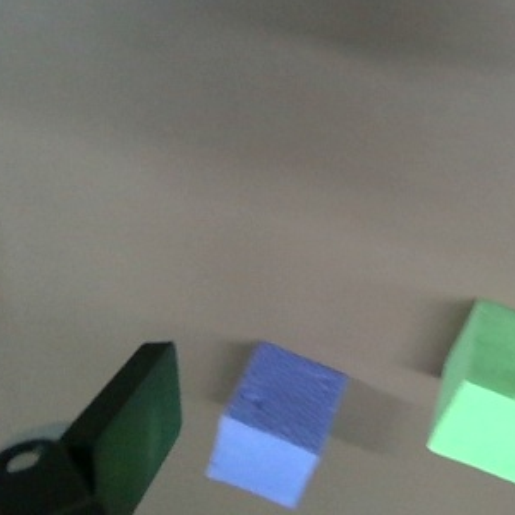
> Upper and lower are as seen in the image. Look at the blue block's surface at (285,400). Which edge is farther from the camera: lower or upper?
upper
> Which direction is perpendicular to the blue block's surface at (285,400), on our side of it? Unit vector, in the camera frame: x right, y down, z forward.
(0.20, -0.68, -0.70)
